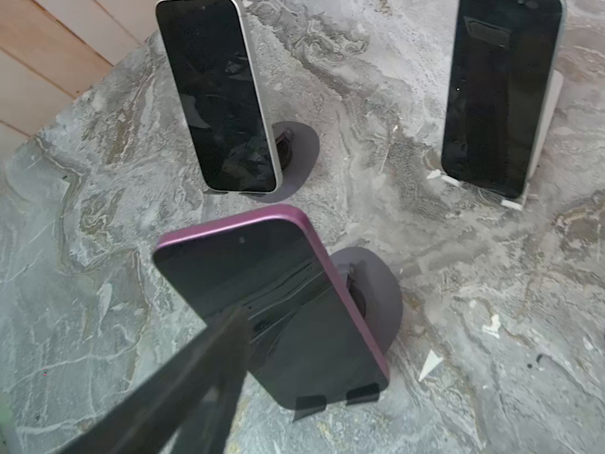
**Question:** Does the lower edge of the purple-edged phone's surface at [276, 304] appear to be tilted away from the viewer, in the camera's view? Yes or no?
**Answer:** Yes.

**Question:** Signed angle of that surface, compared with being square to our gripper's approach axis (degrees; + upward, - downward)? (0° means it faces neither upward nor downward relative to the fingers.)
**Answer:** -3

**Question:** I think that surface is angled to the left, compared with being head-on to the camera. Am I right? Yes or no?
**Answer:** Yes.

